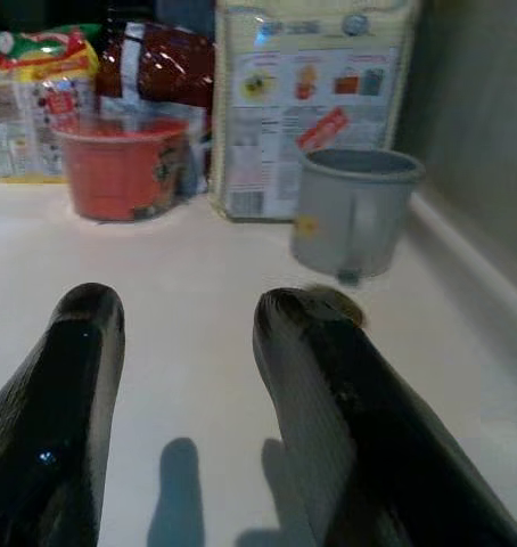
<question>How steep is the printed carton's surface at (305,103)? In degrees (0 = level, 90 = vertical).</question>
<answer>89 deg</answer>
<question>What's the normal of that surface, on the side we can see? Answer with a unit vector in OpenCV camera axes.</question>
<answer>(0.07, 0.46, -0.89)</answer>
